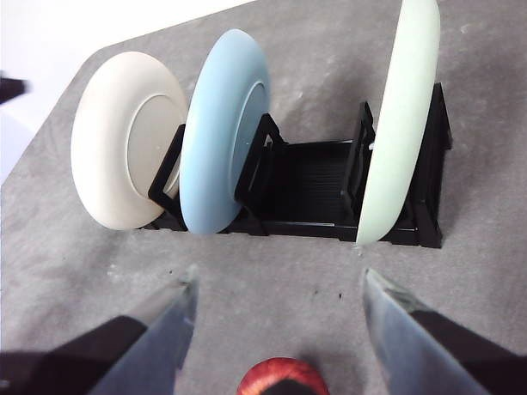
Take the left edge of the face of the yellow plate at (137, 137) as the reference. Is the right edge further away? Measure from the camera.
Yes.
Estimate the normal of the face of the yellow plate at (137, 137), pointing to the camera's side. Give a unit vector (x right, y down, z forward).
(0.92, 0.11, -0.37)
